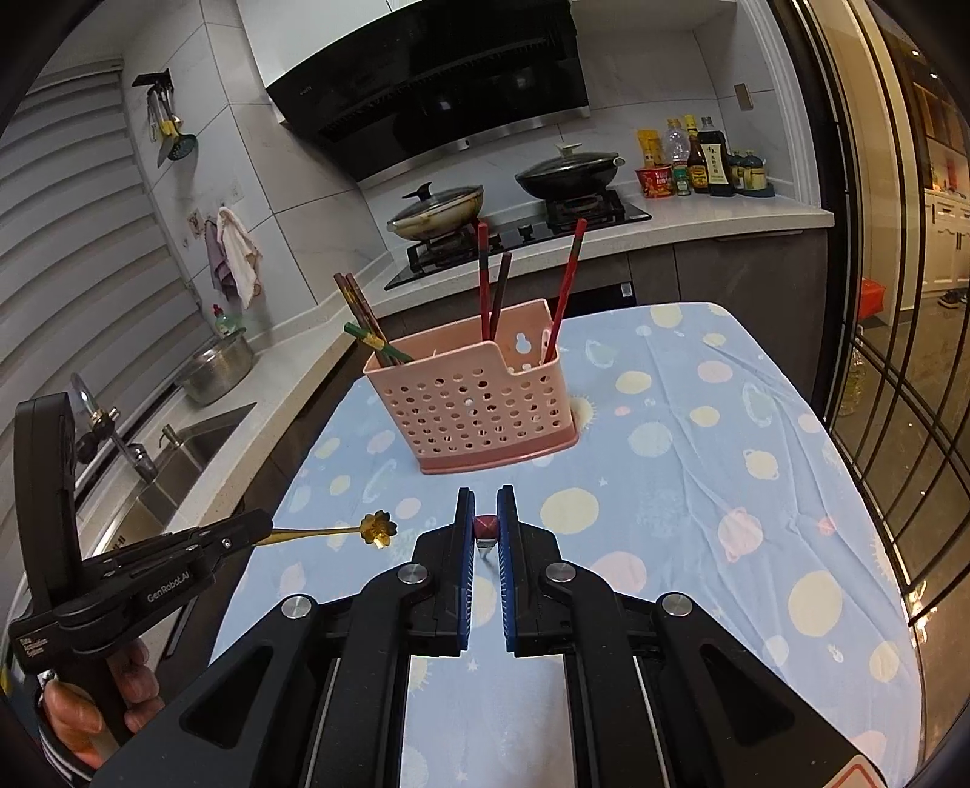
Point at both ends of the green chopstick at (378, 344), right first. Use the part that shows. (412, 362) and (344, 325)
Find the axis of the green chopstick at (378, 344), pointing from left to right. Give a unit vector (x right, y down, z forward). (0.69, 0.39, 0.61)
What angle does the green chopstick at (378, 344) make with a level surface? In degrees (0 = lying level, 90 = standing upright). 58°
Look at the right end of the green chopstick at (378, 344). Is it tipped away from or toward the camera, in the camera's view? Away
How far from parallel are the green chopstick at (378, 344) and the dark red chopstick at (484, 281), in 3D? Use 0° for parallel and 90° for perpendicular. 46°
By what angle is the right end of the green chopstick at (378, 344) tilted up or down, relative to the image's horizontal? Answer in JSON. {"direction": "down", "degrees": 29}
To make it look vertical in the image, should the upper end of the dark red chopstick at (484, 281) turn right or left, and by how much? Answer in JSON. {"turn": "right", "degrees": 2}
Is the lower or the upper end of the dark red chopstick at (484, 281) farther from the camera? Lower
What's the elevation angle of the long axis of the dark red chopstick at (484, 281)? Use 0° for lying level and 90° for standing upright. 73°
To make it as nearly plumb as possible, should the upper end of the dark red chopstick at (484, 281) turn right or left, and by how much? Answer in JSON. {"turn": "left", "degrees": 16}
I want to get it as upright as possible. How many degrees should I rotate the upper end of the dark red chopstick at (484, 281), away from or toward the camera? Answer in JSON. {"turn": "away", "degrees": 4}
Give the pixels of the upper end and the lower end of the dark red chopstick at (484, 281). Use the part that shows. (482, 222) and (485, 340)
